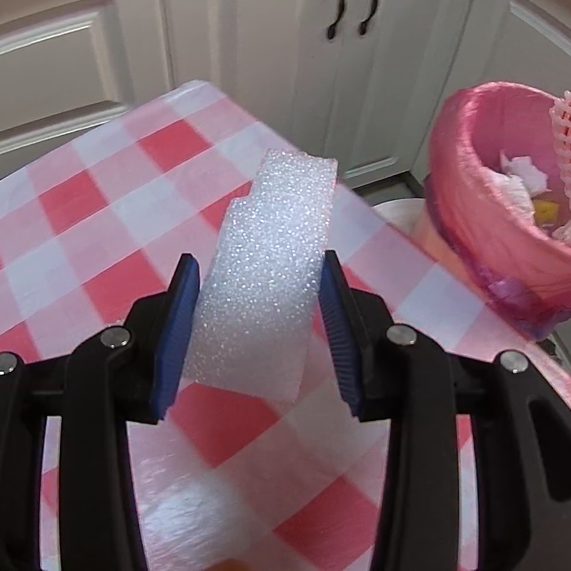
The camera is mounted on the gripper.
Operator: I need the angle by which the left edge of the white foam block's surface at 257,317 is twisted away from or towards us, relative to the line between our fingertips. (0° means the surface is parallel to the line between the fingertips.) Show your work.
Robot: Normal (right, down, forward): (0.10, -0.07, -0.99)
Line between the fingertips: (1.00, -0.01, 0.08)
Result: 1 degree towards us.
